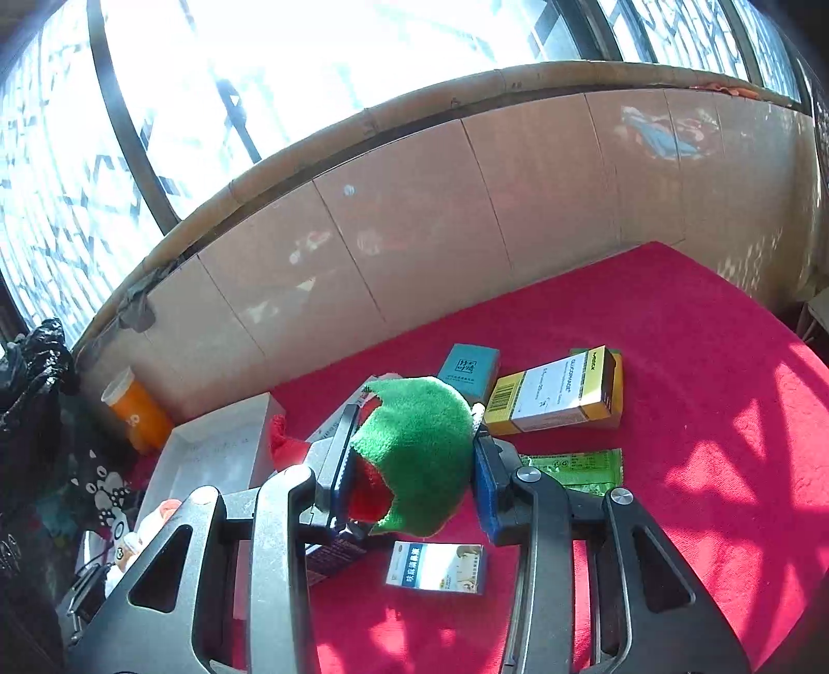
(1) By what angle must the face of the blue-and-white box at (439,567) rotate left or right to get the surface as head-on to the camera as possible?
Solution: Turn it 19 degrees right.
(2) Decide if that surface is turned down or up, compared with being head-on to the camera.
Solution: Up.
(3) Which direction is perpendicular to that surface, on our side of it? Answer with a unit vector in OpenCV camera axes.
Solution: [-0.39, -0.74, -0.55]
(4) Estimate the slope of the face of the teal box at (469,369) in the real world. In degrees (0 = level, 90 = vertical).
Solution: 14 degrees.
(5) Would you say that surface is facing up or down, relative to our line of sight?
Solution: Up.
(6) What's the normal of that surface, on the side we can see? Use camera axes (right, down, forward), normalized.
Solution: [-0.16, -0.82, -0.55]
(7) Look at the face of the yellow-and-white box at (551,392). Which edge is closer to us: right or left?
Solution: Right.
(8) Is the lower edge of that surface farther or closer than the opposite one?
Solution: Closer.
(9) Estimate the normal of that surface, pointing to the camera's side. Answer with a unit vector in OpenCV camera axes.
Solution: [-0.70, -0.67, -0.25]
